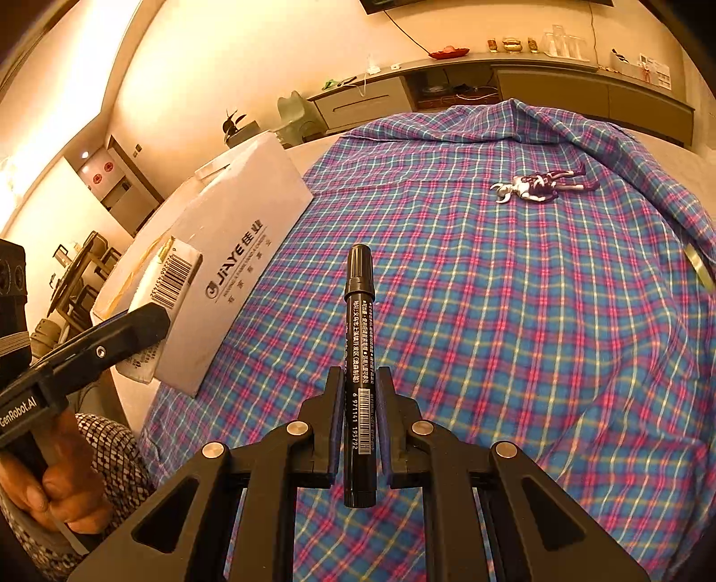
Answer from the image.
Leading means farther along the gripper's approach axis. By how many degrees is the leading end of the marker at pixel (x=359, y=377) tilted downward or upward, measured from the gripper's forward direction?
44° up
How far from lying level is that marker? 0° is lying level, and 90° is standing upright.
6°
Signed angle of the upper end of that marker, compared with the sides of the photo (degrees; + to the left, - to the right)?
1
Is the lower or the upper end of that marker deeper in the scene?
upper
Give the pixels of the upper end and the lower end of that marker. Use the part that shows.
(x=357, y=243) and (x=362, y=508)
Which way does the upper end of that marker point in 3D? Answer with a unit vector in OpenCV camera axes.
(-0.02, -0.83, 0.55)
